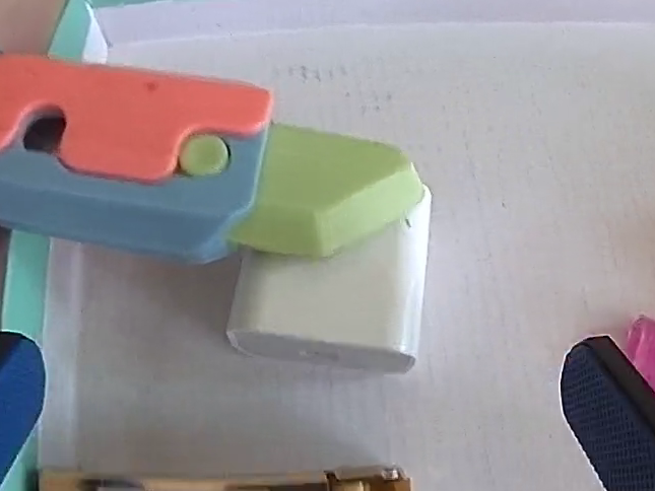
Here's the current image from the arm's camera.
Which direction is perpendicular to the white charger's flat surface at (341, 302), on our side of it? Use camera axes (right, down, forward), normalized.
(0.05, -0.33, -0.94)
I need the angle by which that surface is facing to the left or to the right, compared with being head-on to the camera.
Right by 4 deg.
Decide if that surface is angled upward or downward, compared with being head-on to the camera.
Up.
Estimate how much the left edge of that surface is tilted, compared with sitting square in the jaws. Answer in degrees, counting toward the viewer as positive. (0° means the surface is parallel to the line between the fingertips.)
0
